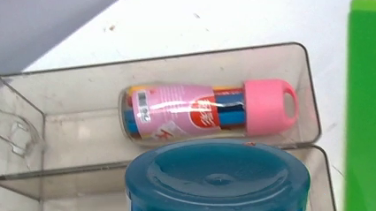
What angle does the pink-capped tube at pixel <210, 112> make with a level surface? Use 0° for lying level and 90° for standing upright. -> 0°.
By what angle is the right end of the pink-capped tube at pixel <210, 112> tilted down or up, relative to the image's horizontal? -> 2° up.
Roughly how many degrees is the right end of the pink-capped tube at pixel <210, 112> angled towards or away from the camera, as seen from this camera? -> 7° towards the camera.
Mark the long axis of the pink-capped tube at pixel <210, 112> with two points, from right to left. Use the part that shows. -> <299, 108> and <120, 115>
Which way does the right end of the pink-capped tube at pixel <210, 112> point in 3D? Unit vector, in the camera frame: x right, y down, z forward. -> (0.98, -0.05, -0.17)
